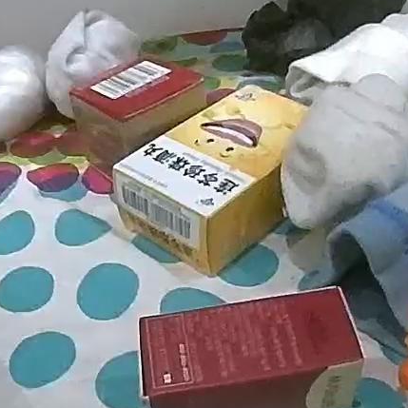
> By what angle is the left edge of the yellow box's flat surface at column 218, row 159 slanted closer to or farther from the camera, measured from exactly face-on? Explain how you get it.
Normal (right, down, forward): x=-0.05, y=-0.77, z=-0.64
Result: farther by 4 degrees
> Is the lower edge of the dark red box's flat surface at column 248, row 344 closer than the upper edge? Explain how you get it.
Normal (right, down, forward): x=-0.06, y=-0.72, z=-0.69
Result: yes
